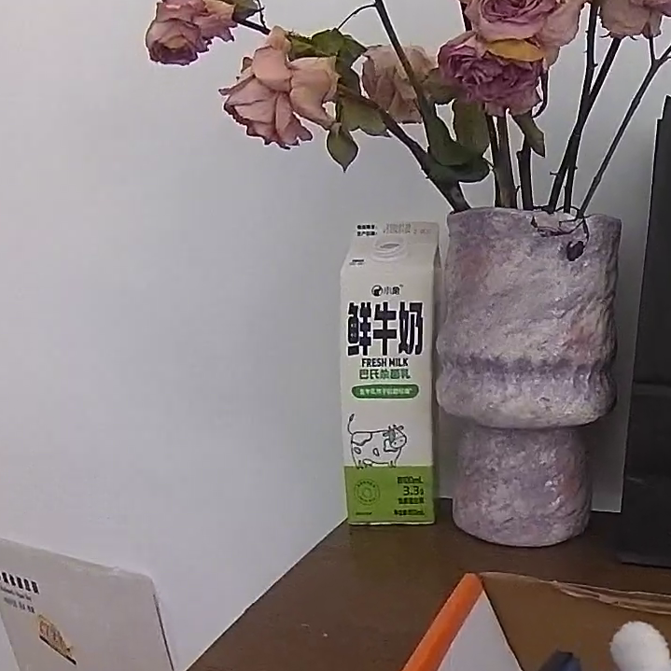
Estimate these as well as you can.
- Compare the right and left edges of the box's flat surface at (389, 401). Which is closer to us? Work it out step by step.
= Normal (right, down, forward): [-0.24, 0.10, -0.97]
Result: The right edge
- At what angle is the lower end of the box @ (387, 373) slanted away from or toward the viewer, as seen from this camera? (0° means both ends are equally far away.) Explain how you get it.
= Ends: lower (390, 524); upper (394, 222)
Axis, upper to lower (right, down, forward): [0.01, 1.00, 0.10]
Result: 9° away from the viewer
